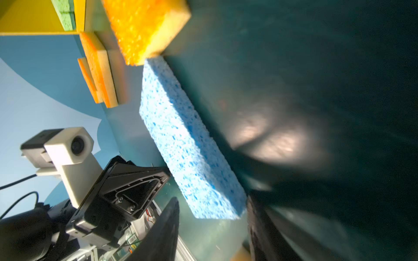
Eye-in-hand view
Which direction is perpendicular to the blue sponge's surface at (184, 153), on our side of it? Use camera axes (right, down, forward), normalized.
[-0.70, 0.36, -0.61]
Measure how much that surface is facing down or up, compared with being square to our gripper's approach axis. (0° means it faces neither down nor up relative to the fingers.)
0°
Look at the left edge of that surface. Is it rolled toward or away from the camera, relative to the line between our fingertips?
Away from the camera
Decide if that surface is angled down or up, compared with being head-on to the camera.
Down
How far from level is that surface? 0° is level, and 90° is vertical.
2°
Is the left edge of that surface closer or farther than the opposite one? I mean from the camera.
Farther
